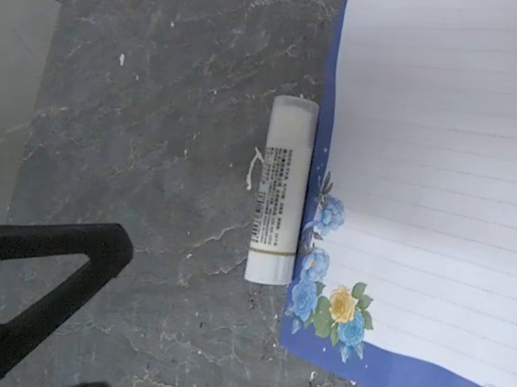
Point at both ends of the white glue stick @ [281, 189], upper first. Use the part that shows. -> [296, 97] and [266, 284]
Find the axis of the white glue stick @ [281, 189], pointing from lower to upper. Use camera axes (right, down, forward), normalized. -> [0.15, -0.99, 0.00]
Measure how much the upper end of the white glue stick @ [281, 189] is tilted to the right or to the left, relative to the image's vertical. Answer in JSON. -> {"direction": "right", "degrees": 9}
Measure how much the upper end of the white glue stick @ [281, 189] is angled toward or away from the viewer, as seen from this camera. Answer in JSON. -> {"direction": "away", "degrees": 1}
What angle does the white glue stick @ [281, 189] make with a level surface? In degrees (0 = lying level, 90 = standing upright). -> 0 deg
